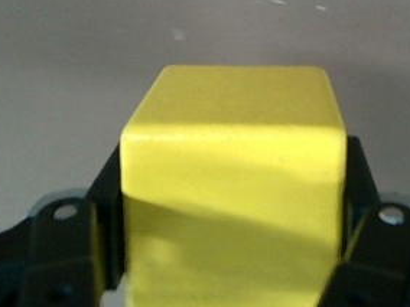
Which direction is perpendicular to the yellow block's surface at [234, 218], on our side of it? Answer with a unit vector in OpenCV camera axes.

x=-0.08, y=0.43, z=-0.90

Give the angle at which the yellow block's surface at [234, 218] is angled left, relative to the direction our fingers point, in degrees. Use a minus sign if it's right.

-2

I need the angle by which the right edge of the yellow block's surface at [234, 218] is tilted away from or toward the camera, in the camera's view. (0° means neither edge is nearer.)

2° toward the camera

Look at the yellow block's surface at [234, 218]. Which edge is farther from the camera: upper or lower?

the lower edge

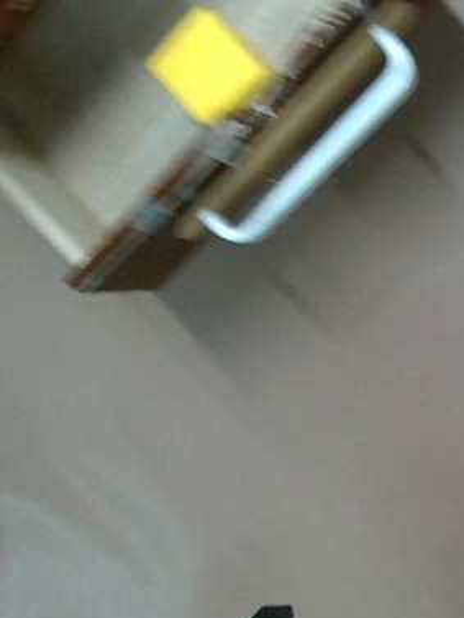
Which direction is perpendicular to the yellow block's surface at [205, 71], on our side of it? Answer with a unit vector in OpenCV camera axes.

x=-0.47, y=0.05, z=-0.88

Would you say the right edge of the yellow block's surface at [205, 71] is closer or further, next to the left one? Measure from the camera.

closer

